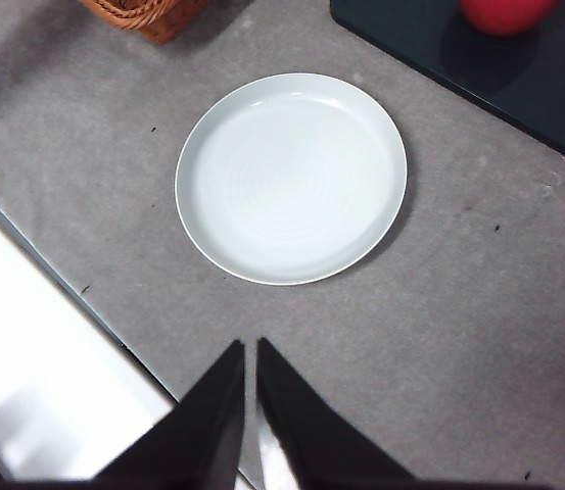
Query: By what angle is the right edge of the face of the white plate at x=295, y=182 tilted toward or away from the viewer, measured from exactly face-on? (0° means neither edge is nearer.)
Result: Toward by 7 degrees
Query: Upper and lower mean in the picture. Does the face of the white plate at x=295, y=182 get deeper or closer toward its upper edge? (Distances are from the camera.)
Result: Deeper
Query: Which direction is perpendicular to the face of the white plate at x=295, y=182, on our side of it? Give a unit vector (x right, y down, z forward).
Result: (-0.14, -0.29, -0.95)
